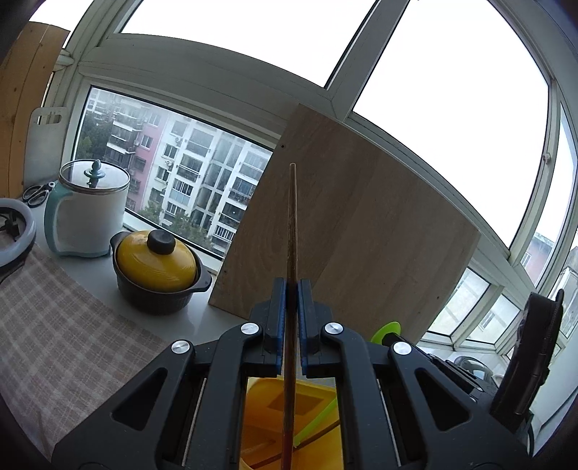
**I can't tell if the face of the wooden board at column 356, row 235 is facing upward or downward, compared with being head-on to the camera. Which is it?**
downward

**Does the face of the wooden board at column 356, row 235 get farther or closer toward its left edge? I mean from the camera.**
closer

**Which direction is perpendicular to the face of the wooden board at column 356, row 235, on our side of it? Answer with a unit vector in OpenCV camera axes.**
(0.07, 0.26, -0.96)

